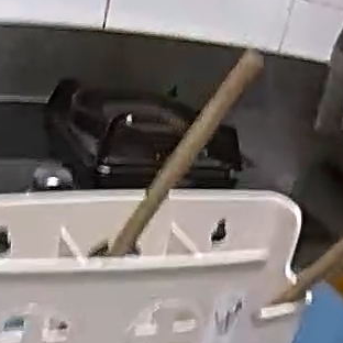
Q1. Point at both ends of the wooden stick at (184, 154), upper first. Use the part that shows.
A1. (257, 52) and (112, 258)

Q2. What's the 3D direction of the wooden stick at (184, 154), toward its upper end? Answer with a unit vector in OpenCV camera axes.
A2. [0.54, -0.79, -0.29]

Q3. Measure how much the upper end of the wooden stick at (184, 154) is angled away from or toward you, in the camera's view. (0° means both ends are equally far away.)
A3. toward me by 16 degrees

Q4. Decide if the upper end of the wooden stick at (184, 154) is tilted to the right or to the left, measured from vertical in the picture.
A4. to the right

